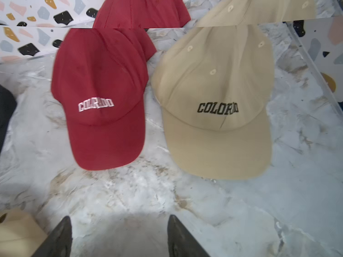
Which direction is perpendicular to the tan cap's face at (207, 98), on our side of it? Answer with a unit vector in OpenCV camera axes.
[0.00, 0.01, -1.00]

